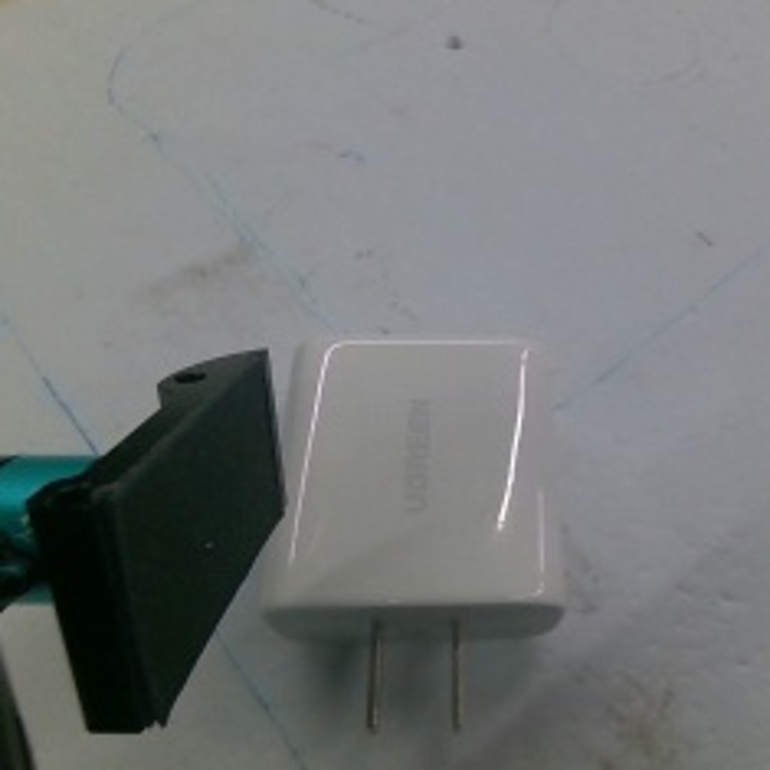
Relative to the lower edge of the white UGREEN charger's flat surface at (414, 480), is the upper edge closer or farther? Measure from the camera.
farther
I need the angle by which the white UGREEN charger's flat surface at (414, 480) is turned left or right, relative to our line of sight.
left by 4°
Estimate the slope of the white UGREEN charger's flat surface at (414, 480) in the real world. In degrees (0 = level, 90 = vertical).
2°
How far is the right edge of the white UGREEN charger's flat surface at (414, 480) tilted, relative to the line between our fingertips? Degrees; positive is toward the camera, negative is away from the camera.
-3
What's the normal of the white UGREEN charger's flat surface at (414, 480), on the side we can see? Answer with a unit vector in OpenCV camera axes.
[-0.09, -0.55, -0.83]
